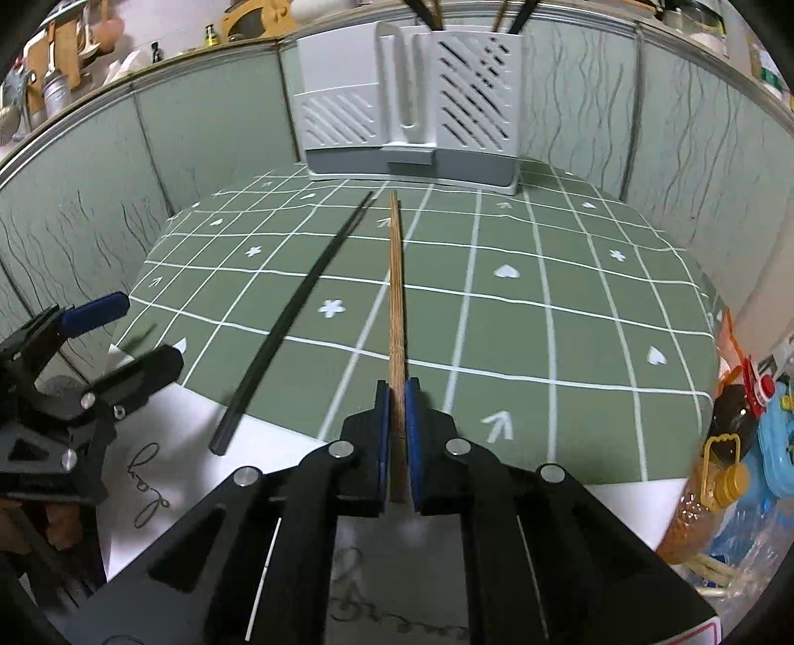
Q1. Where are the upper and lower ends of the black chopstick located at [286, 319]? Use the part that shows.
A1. [373, 192] and [214, 453]

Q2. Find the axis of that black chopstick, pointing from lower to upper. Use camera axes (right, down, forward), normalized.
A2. [0.25, -0.74, 0.63]

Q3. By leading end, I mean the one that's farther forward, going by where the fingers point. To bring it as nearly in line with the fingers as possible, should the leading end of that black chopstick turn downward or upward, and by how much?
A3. turn it down by 34 degrees

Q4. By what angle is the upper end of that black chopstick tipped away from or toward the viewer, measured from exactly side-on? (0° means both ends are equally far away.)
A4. away by 41 degrees

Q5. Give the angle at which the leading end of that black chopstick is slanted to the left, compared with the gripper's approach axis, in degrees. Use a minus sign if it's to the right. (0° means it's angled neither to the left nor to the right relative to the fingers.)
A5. -17

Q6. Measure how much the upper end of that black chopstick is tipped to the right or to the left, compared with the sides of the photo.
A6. right by 31 degrees

